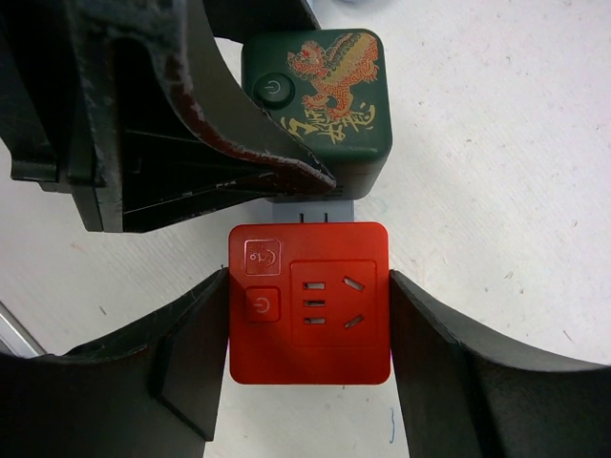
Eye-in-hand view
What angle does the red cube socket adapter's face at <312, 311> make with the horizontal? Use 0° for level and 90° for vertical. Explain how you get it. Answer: Normal (right, down, forward): (-0.05, -0.16, -0.99)
Up: (0.09, -0.05, -1.00)
Result: 10 degrees.
